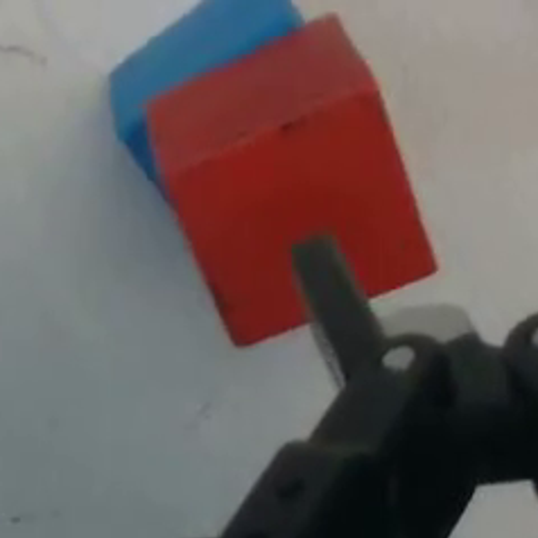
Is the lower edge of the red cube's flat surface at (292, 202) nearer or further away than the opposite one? further away
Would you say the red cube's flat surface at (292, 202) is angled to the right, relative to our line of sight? yes
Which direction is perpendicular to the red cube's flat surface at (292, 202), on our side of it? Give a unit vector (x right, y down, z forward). (0.14, 0.43, -0.89)
